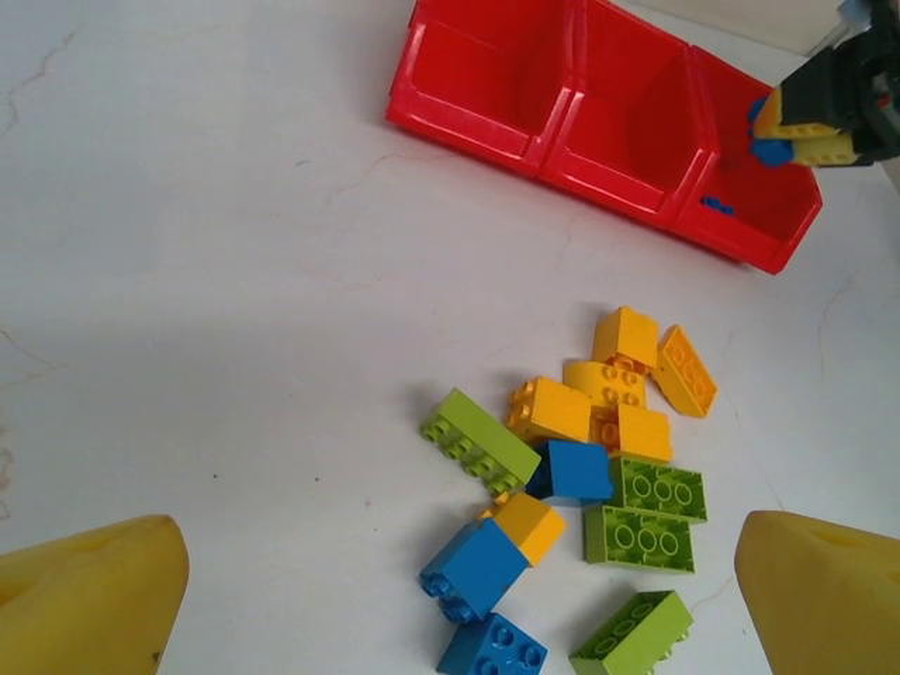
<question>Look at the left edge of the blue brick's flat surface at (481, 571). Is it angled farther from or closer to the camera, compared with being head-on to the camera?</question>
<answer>Closer.</answer>
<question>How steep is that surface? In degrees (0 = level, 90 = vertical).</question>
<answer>1°.</answer>
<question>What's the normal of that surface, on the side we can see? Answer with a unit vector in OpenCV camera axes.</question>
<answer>(0.34, -0.43, -0.84)</answer>
